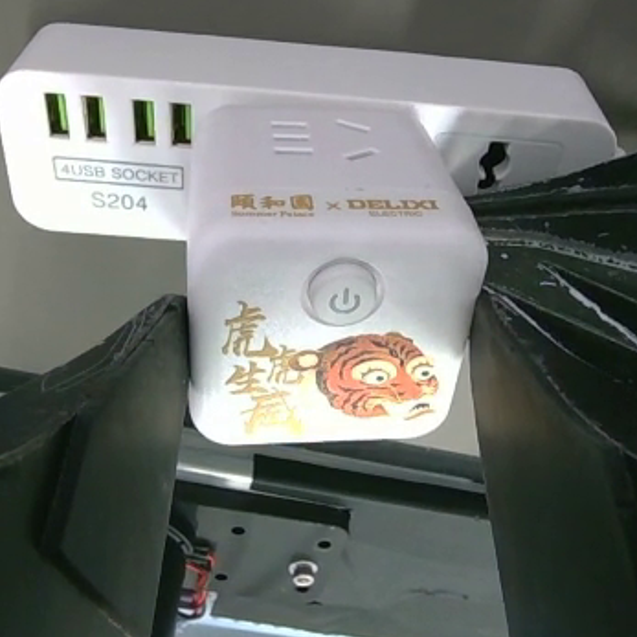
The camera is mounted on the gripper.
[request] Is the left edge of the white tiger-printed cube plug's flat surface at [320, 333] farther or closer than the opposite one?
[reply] closer
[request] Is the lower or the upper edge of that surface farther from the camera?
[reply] the lower edge
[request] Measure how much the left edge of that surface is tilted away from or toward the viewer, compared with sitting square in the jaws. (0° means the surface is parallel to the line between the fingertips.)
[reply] toward the viewer by 8°
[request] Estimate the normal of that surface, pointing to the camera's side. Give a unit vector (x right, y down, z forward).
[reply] (0.12, 0.55, -0.82)
